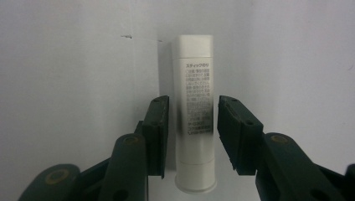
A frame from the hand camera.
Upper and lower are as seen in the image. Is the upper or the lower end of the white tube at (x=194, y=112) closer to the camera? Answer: upper
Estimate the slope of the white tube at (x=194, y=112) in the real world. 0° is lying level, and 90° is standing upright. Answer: 2°
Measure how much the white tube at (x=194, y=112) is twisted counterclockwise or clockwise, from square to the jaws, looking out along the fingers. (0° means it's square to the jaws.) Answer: counterclockwise by 1°
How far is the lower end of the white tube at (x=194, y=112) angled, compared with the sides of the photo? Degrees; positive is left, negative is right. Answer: 0
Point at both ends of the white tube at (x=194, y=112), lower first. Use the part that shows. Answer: (x=194, y=193) and (x=193, y=35)
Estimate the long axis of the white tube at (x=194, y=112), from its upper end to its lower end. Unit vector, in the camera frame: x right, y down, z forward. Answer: [0.02, 0.99, 0.15]
